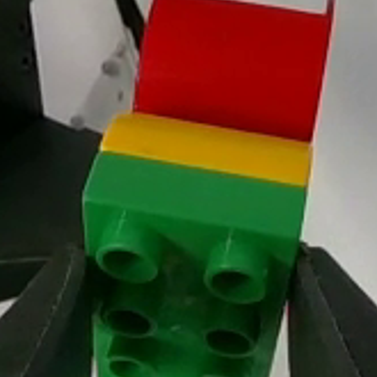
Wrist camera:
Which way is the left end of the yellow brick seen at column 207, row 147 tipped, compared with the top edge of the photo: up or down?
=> Up.
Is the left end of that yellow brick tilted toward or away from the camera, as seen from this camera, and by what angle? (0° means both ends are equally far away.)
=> 5° away from the camera.
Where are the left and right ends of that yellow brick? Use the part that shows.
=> column 104, row 128 and column 311, row 166
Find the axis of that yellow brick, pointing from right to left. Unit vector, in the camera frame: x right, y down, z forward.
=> (-0.98, -0.18, 0.10)
